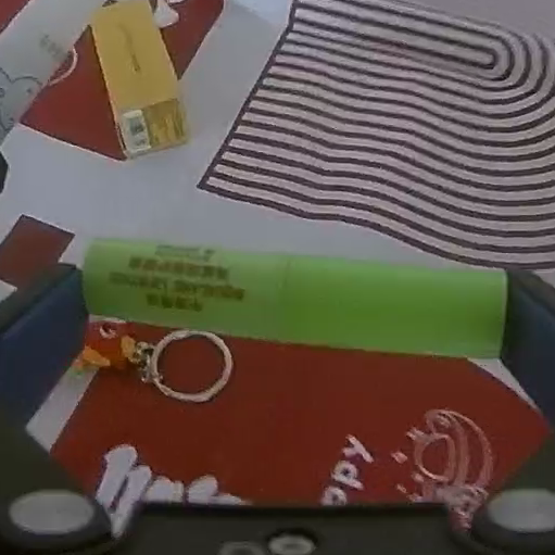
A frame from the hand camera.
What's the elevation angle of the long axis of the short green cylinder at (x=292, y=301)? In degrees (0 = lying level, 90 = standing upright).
1°
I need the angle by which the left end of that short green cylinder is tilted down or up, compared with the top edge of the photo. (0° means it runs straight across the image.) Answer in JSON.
{"direction": "up", "degrees": 8}
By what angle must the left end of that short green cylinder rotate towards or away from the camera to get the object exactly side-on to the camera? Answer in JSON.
{"turn": "towards", "degrees": 7}
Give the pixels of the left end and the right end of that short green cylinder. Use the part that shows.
(x=81, y=267) and (x=504, y=325)
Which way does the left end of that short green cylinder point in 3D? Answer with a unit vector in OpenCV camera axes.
[-0.98, -0.14, 0.13]
